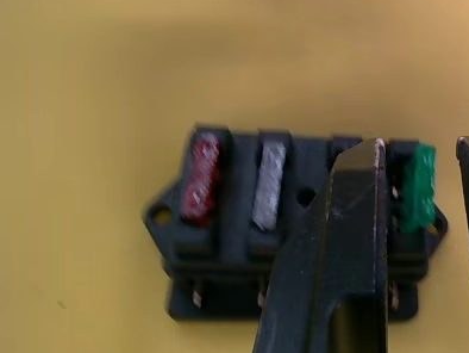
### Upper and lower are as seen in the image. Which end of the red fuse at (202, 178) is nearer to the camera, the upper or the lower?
Lower

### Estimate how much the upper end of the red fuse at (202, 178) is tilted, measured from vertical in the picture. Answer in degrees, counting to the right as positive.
10

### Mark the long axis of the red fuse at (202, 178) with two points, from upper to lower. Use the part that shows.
(211, 133) and (194, 225)

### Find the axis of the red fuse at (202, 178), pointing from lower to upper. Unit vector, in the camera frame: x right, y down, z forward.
(0.10, -0.89, 0.44)

